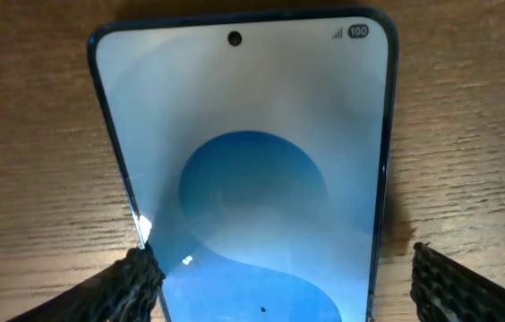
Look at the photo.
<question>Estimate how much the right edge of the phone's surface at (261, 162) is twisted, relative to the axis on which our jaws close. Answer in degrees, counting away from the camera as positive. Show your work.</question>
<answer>Normal (right, down, forward): x=-0.12, y=0.39, z=-0.91
Line between the fingertips: x=0.99, y=0.01, z=-0.12
Result: 0</answer>
